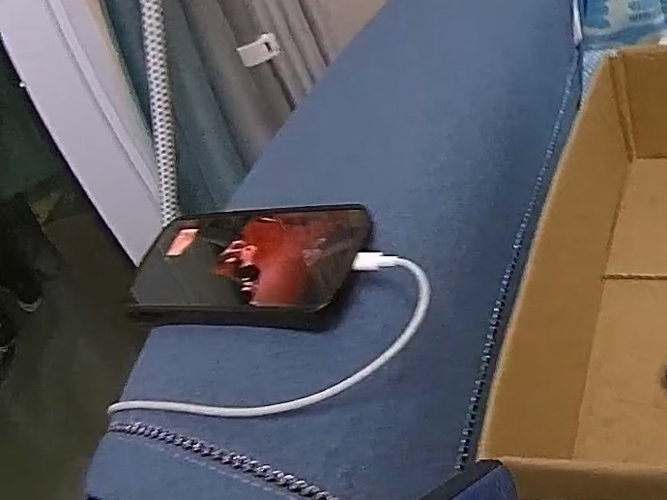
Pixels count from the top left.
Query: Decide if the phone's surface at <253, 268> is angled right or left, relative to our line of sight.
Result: left
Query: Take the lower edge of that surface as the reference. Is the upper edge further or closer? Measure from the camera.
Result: further
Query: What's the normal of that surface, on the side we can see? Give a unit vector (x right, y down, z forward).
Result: [-0.39, -0.69, -0.61]
